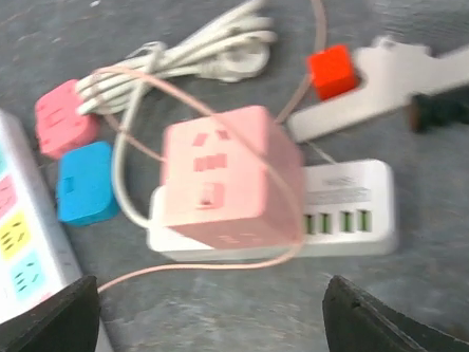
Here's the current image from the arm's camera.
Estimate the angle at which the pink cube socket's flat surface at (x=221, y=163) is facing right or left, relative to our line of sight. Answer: left by 29°
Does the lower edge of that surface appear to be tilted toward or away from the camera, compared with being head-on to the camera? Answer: toward
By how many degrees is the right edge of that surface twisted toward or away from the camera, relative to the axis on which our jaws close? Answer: toward by 27°
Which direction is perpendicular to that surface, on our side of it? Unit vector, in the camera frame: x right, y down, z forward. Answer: [-0.42, -0.36, -0.83]
